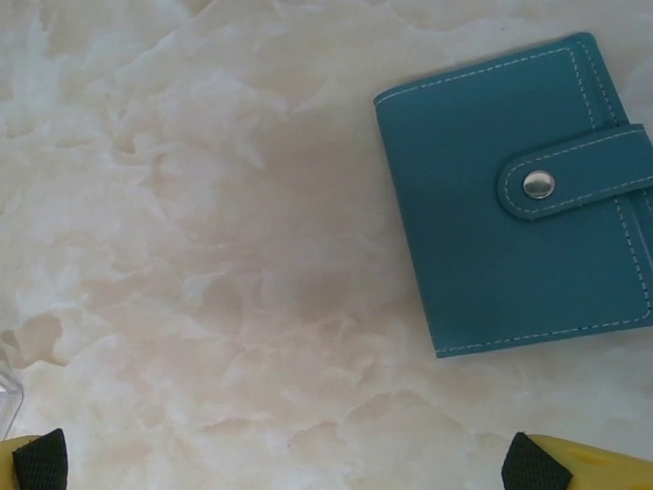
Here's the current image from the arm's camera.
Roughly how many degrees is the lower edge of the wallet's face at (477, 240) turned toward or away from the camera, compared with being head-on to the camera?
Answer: Toward by 14°
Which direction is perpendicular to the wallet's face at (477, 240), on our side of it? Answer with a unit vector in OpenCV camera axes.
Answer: (-0.20, -0.23, -0.95)
